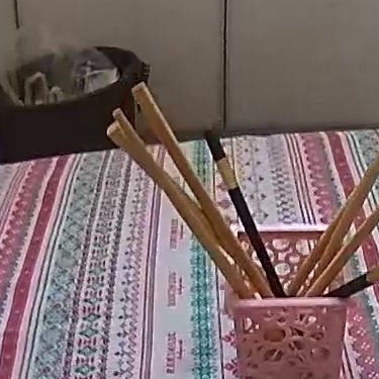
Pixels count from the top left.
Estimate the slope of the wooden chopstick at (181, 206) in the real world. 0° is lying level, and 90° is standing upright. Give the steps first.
Ends: upper (112, 113); lower (254, 297)
Axis, lower to upper (right, down, forward): (-0.58, -0.75, -0.32)
Up: (-0.08, -0.84, -0.53)
Result: 58 degrees

